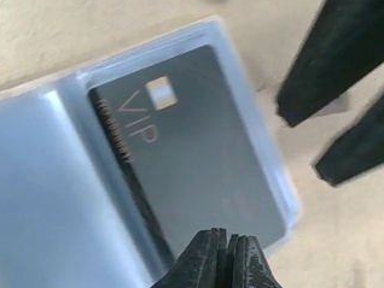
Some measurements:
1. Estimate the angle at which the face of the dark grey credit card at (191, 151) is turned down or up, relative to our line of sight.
up by 2°
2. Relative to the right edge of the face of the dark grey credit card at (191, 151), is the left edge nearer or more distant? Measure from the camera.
nearer
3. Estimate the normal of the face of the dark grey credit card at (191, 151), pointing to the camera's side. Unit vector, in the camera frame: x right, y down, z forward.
[0.42, -0.05, -0.90]
